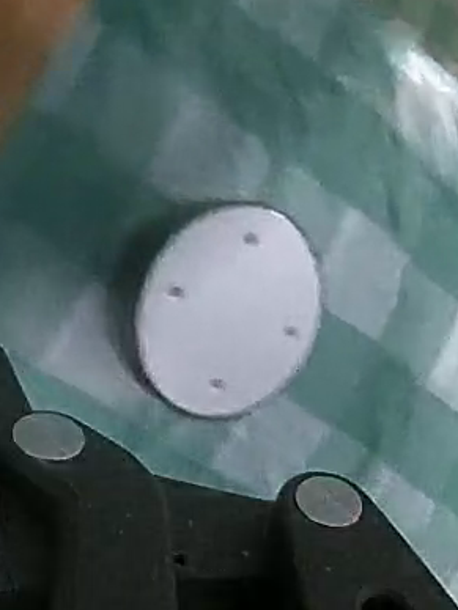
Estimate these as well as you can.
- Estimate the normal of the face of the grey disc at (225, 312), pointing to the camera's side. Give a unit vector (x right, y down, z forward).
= [0.45, 0.15, -0.88]
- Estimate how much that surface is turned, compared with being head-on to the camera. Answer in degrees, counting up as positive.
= -10
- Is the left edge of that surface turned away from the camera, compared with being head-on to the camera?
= No
